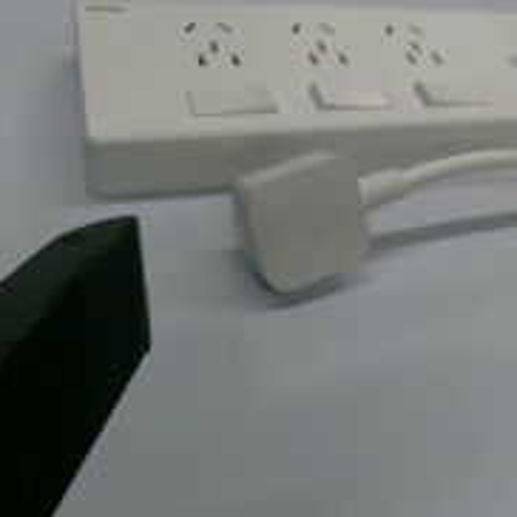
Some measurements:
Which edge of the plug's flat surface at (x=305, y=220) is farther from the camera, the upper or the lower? The lower edge
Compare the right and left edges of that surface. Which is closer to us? The left edge
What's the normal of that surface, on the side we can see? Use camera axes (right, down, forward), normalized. [0.33, 0.30, -0.89]
